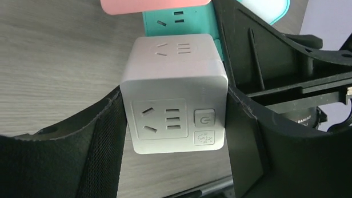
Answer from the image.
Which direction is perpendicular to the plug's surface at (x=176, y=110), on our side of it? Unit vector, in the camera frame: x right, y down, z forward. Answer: [0.00, 0.53, -0.85]
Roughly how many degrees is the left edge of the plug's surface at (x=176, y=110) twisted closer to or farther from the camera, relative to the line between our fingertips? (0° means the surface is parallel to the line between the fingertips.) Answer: 1 degree closer
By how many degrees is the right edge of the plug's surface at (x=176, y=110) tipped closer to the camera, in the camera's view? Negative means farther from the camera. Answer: 0
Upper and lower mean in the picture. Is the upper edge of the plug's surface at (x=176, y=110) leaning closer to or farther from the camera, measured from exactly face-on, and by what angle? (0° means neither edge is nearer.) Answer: 35 degrees closer
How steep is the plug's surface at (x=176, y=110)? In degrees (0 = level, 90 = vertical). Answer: 43 degrees
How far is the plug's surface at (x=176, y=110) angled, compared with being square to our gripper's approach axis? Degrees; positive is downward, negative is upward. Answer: -27
